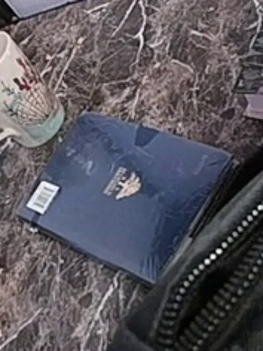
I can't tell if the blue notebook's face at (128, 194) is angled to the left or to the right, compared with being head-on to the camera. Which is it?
left
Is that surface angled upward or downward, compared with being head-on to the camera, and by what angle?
up by 33°
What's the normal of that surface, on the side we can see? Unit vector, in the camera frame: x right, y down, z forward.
(-0.45, -0.51, -0.73)
